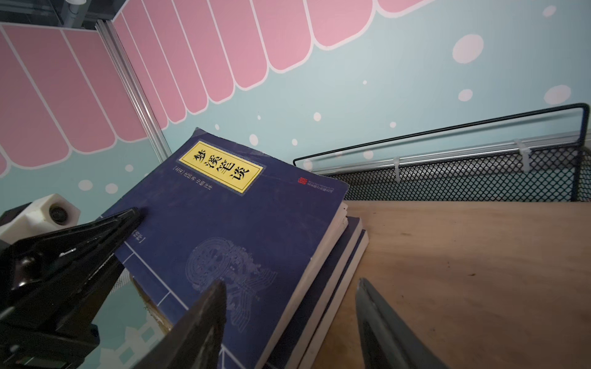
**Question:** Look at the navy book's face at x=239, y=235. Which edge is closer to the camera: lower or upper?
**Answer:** Lower

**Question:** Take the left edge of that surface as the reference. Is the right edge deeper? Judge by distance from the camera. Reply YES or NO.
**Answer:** NO

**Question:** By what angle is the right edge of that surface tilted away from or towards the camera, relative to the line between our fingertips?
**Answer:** Towards by 8 degrees

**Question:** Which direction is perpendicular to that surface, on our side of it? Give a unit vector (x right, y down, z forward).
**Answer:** (-0.12, -0.60, -0.79)

